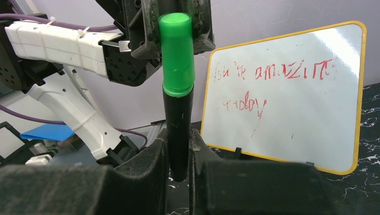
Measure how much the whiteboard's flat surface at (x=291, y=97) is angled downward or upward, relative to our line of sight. 10 degrees upward
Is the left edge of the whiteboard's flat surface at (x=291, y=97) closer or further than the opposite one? further
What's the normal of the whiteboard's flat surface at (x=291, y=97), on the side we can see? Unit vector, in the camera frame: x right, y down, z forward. (-0.69, -0.13, -0.71)
